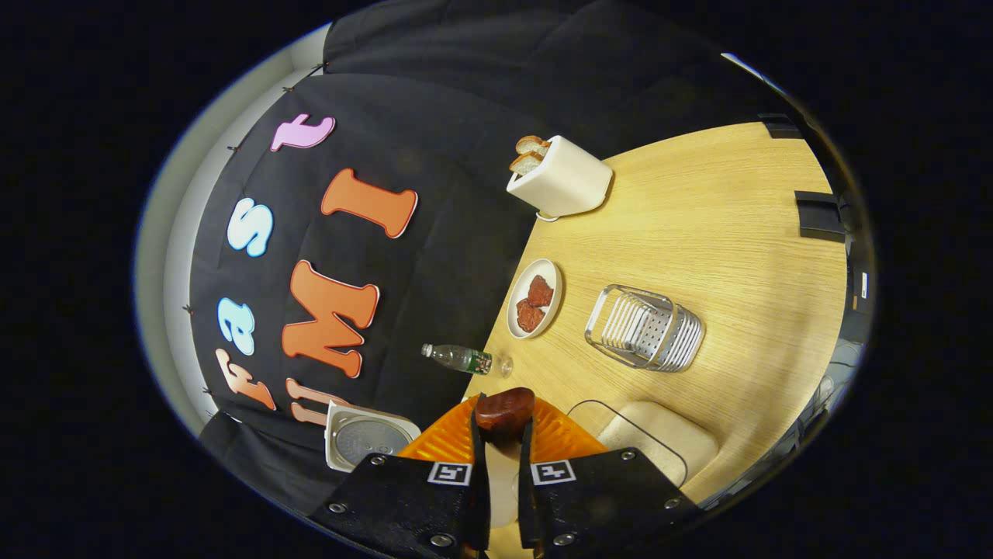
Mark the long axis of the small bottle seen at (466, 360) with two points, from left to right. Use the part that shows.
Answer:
(421, 349) and (511, 369)
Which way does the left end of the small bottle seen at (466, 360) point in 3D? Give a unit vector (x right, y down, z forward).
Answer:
(-0.92, -0.32, -0.24)
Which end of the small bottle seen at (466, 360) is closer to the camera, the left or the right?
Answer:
The left end
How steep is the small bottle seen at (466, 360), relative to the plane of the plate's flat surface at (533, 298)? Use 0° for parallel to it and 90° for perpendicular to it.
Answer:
81 degrees
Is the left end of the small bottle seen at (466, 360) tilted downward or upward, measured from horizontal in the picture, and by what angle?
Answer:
13 degrees upward
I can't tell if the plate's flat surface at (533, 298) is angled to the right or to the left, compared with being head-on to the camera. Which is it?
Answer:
To the left
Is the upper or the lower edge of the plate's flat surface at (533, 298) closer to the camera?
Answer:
The lower edge
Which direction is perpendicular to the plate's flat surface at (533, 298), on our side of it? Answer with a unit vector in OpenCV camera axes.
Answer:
(-0.87, -0.30, -0.39)
